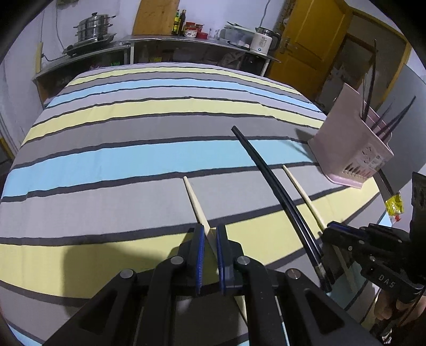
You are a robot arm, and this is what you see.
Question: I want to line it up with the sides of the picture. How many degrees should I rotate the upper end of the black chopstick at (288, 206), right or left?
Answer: turn it 31 deg right

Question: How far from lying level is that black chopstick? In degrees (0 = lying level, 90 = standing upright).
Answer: 0 deg

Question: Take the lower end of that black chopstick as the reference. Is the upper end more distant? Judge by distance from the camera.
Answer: yes

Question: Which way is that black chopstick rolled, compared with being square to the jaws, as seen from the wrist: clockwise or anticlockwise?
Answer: anticlockwise

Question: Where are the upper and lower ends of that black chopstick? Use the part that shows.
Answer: (232, 126) and (330, 291)

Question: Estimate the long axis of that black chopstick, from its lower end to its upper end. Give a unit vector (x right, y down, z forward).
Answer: [-0.41, -0.77, 0.49]

